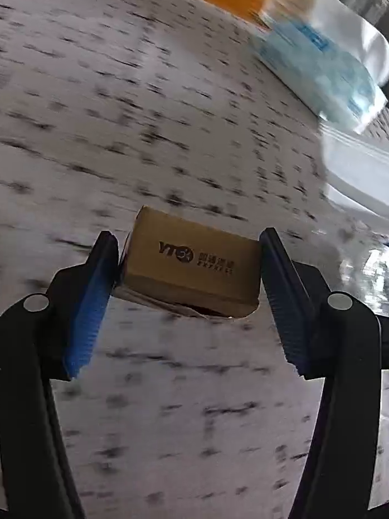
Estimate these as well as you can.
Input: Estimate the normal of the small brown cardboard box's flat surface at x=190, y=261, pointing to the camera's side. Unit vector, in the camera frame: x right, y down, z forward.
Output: [0.31, -0.32, -0.90]
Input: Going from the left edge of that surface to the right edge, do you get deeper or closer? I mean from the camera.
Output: deeper
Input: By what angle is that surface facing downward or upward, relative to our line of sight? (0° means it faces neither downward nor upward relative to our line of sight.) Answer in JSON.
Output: {"direction": "up", "degrees": 19}
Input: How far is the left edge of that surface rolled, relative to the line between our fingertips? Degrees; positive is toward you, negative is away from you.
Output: 16
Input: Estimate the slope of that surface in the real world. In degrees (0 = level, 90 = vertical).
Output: 11°
